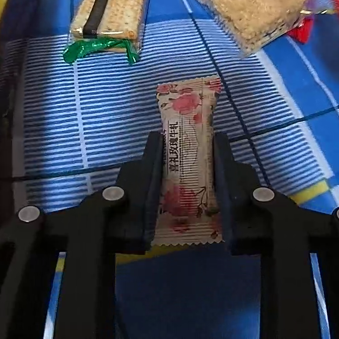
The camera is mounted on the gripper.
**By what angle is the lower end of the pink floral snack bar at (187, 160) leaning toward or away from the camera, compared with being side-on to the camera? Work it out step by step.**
Ends: lower (188, 245); upper (186, 75)
Axis, upper to lower (right, down, forward): (-0.01, 0.99, -0.16)
Result: 12 deg toward.

